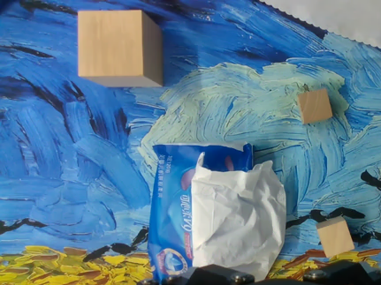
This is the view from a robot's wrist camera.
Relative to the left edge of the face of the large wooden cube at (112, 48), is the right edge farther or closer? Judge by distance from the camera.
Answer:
closer
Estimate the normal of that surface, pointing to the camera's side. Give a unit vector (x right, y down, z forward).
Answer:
(-0.23, -0.02, -0.97)
